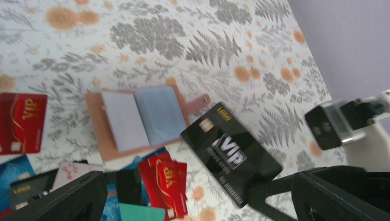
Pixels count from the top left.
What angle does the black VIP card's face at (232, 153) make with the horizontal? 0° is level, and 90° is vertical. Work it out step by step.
Normal (right, down, forward): [-0.11, -0.29, -0.95]
Up: [0.38, -0.33, -0.86]
Result: 29 deg
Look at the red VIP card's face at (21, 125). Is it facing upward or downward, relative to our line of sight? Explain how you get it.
Normal (right, down, forward): [0.38, -0.33, -0.86]
Result: upward
